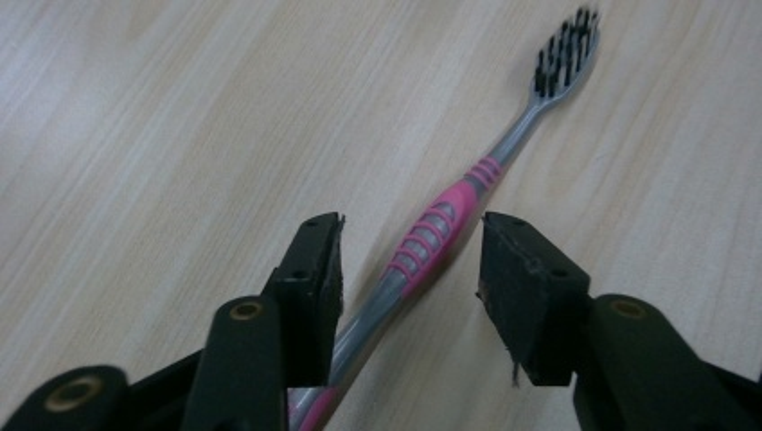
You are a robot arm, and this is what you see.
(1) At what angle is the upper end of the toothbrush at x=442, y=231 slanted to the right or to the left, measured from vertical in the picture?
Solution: 37° right
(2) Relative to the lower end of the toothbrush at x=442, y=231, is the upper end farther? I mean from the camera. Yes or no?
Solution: yes
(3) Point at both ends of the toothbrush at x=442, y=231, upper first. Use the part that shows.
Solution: x=603, y=15 and x=292, y=430
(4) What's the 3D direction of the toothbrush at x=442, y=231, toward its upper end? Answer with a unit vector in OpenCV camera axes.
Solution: x=0.61, y=-0.79, z=0.11
